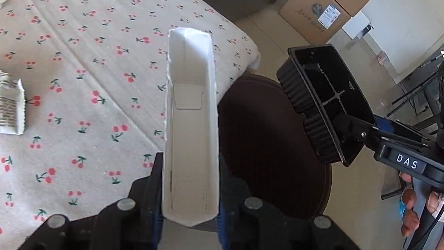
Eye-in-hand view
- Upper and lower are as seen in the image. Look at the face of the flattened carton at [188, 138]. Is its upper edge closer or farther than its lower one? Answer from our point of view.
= Farther
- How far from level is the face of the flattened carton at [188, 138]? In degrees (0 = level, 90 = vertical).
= 17 degrees
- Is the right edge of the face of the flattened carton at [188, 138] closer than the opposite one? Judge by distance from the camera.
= No
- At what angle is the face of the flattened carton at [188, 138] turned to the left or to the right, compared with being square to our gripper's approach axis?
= 10 degrees right
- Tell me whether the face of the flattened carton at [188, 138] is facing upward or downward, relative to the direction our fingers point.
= Up
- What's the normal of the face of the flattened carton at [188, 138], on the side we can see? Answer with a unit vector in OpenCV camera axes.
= x=0.28, y=-0.27, z=-0.92
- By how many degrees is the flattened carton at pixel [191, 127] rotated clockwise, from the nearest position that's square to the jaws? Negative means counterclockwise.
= -1
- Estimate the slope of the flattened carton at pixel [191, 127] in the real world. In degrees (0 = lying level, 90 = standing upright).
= 12 degrees
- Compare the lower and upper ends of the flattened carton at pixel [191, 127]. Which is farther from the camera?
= Upper
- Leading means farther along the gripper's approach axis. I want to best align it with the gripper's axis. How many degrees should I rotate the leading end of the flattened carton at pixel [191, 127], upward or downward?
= Turn it 54 degrees down
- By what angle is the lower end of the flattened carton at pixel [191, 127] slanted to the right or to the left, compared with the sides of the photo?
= 1 degree right
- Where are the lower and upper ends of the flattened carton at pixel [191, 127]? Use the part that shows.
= [192, 226] and [189, 27]
